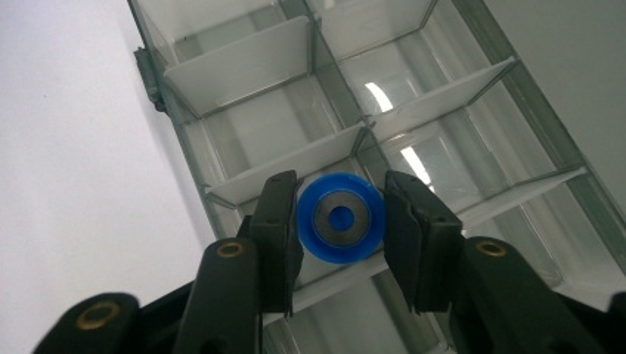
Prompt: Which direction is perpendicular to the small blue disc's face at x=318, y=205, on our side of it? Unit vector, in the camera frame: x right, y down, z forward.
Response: x=-0.04, y=0.07, z=-1.00

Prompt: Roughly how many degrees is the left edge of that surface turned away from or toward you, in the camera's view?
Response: away by 1°

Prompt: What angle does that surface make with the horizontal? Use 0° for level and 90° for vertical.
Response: 16°

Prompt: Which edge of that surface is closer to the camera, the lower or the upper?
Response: upper

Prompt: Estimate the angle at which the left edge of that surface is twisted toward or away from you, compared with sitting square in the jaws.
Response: away by 3°

